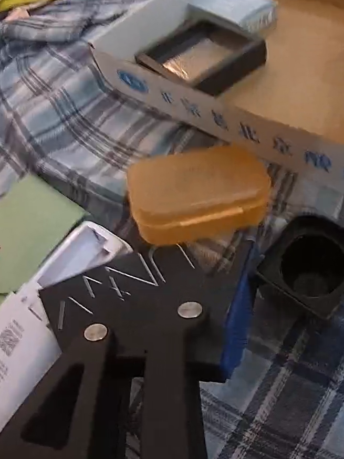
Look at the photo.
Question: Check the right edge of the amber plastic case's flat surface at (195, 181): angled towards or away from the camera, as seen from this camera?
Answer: Towards

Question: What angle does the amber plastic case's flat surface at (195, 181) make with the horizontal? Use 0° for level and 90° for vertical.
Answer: 15°

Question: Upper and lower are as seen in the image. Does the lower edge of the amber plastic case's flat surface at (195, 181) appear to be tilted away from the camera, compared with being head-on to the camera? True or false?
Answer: False

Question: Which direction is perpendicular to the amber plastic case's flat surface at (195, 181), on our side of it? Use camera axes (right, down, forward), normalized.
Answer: [-0.17, -0.60, -0.78]

